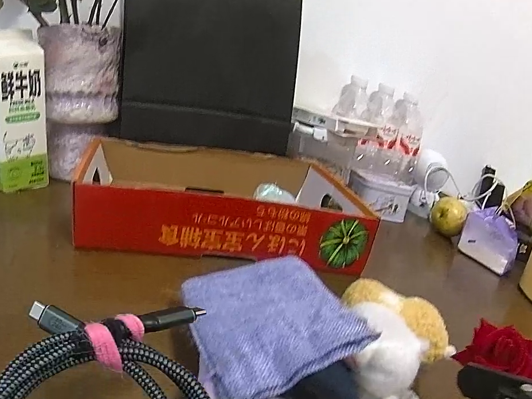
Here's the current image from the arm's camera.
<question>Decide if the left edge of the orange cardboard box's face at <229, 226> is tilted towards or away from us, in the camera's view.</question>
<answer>Towards us</answer>
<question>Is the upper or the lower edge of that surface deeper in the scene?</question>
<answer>The lower edge</answer>
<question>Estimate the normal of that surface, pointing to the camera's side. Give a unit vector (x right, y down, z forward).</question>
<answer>(0.24, 0.37, -0.90)</answer>
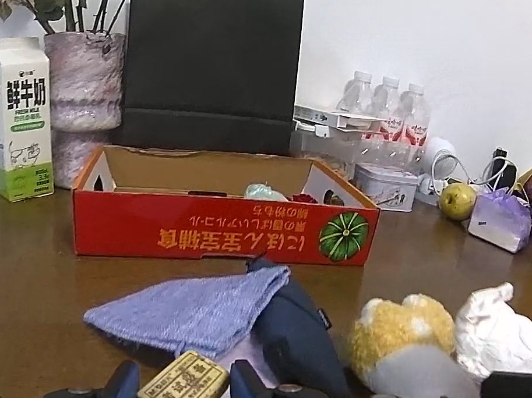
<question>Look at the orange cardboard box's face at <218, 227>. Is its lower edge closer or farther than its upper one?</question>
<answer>Farther</answer>
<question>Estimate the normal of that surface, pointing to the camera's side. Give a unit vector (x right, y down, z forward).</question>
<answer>(0.22, 0.36, -0.90)</answer>
